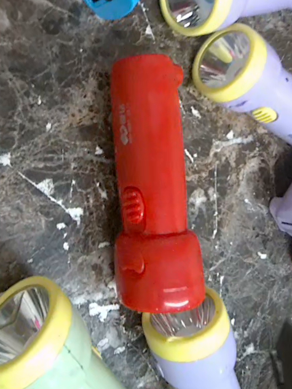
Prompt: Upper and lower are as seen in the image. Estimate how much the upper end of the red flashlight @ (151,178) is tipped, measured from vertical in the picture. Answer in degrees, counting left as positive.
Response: 4

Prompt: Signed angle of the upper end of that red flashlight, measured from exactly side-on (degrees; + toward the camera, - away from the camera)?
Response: 2

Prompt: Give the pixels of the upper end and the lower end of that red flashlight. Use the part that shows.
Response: (141,55) and (161,313)

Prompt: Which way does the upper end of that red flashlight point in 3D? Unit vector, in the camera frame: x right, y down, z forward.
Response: [-0.07, -1.00, -0.06]

